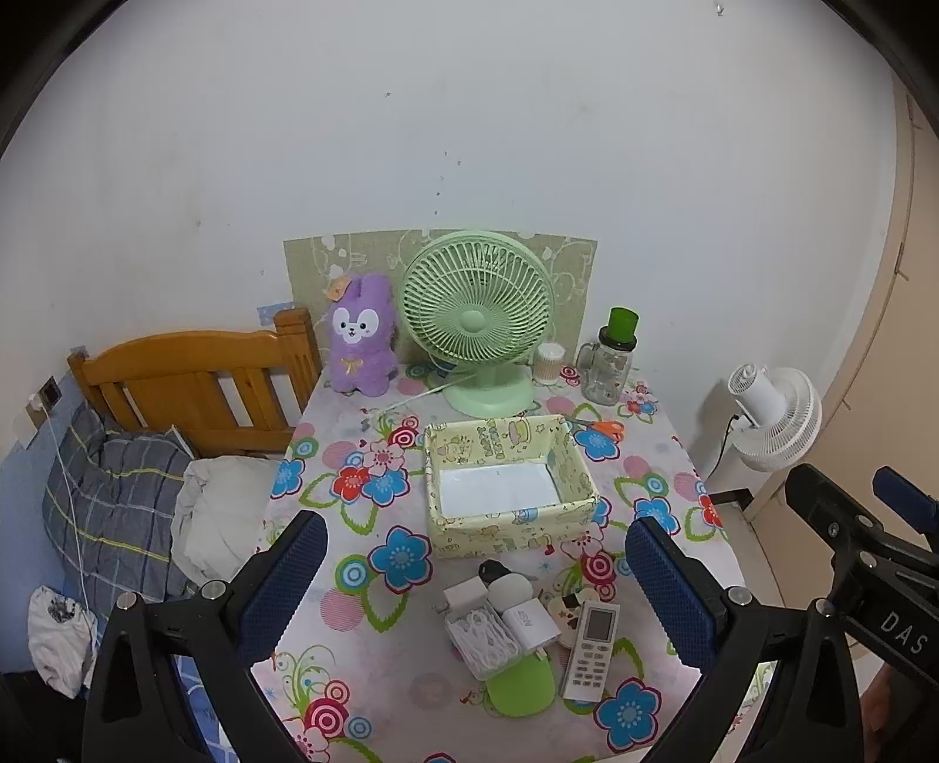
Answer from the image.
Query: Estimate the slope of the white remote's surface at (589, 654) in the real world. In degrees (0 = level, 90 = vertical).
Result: 9°
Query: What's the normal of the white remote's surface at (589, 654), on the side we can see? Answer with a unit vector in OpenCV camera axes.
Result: [0.04, -0.70, -0.71]
